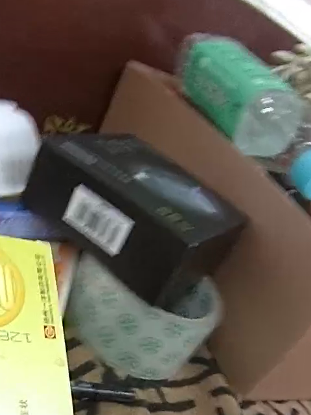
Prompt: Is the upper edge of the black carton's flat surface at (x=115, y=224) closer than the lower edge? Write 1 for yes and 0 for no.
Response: 1

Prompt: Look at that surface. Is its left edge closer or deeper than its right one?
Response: deeper

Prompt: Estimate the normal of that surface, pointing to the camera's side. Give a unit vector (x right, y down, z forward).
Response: [-0.43, 0.12, -0.89]

